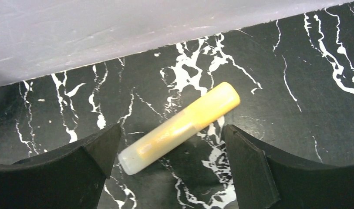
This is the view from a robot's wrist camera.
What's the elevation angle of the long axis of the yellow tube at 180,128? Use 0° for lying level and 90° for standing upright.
1°.
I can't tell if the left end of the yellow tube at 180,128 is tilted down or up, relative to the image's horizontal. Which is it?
Down.
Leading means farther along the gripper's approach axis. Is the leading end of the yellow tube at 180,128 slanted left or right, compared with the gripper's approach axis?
Right.
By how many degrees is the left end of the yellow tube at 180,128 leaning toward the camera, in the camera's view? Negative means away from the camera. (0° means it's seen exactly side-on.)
-6
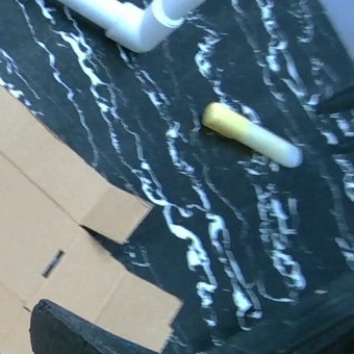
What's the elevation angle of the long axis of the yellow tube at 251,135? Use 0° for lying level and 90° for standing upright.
1°.
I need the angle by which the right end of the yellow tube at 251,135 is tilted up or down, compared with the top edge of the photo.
27° down.
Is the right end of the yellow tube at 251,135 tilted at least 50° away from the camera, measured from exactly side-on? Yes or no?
No.
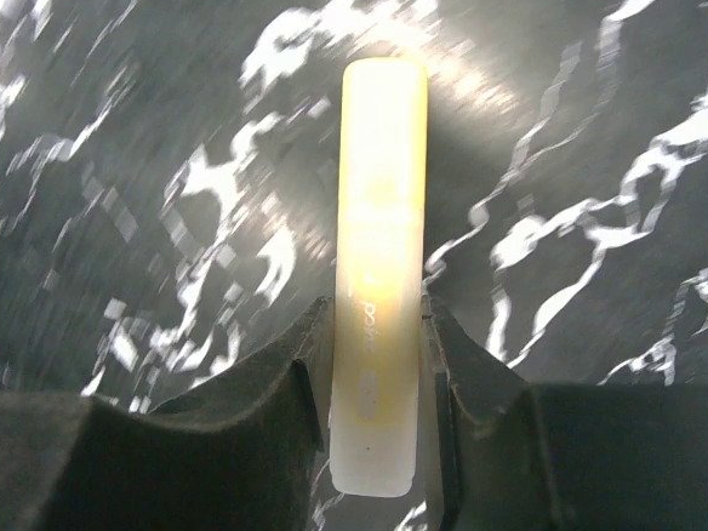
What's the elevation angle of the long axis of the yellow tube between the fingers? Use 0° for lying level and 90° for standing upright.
14°.
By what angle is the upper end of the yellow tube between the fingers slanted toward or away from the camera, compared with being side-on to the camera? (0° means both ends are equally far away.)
3° toward.
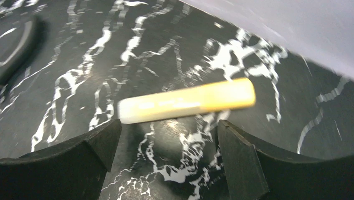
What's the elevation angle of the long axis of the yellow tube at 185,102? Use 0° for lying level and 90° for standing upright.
3°.
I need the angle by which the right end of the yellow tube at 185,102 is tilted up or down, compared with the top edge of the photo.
9° up.
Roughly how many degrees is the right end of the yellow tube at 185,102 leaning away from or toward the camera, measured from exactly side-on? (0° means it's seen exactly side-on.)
6° toward.
